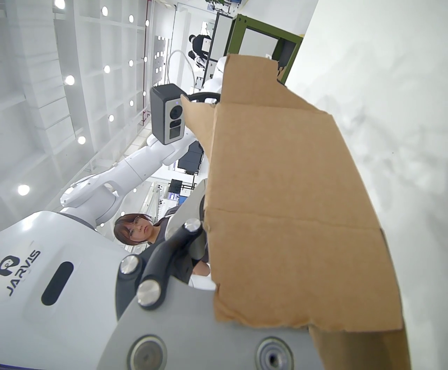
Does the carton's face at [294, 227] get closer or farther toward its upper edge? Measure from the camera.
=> Farther.
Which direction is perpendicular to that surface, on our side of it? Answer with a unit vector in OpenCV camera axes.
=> (0.00, -0.52, -0.85)
